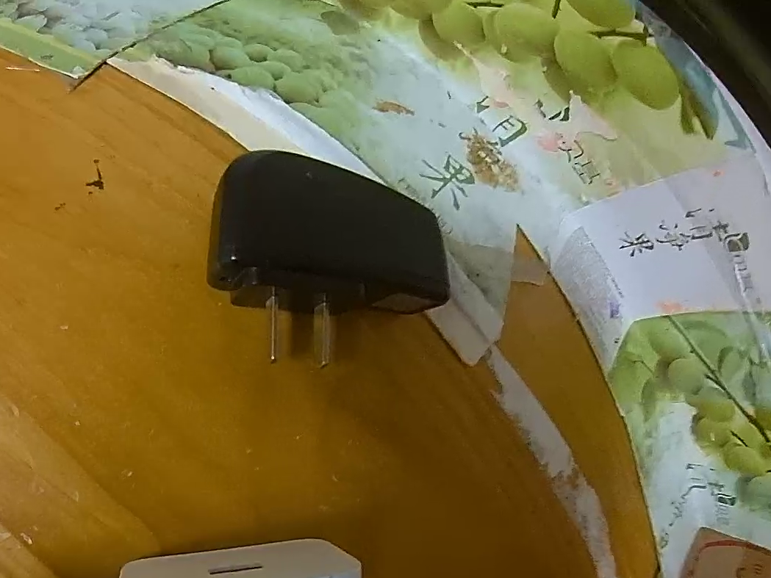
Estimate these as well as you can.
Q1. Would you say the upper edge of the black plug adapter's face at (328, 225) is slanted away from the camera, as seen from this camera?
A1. yes

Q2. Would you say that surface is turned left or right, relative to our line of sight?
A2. right

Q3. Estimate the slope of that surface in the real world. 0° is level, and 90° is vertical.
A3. 5°

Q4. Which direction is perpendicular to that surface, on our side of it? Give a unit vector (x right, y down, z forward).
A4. x=0.57, y=-0.28, z=-0.77

